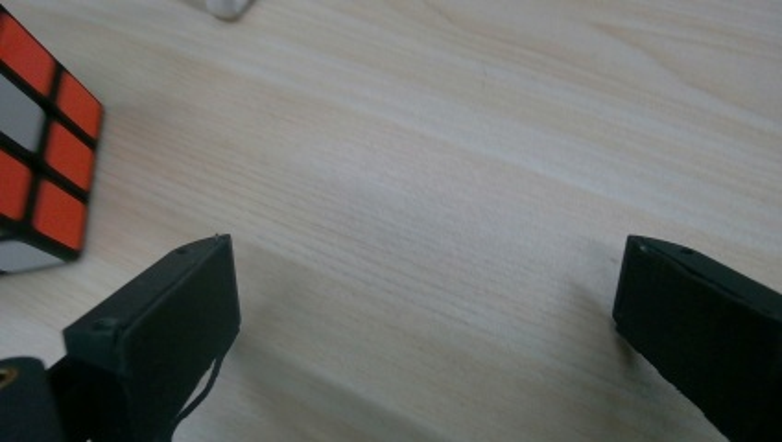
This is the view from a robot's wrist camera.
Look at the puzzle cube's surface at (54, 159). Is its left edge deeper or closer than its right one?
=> closer
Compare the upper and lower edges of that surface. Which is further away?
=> the upper edge
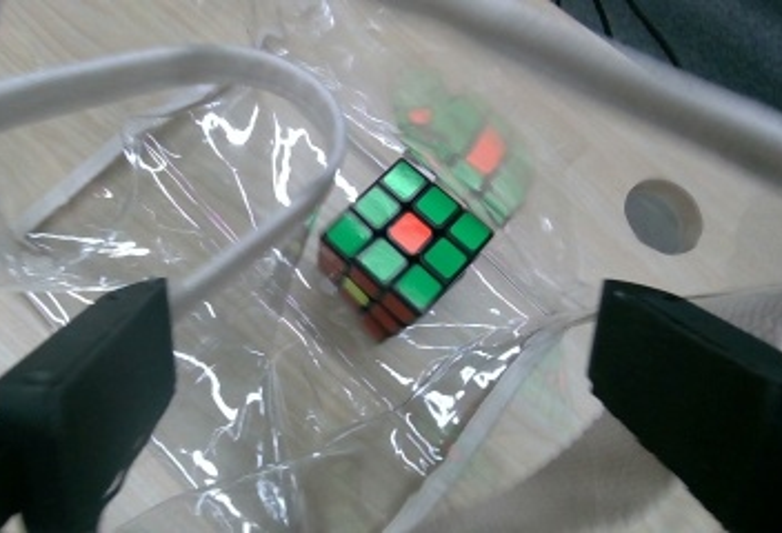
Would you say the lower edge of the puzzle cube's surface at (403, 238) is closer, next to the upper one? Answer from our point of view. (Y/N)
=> Y
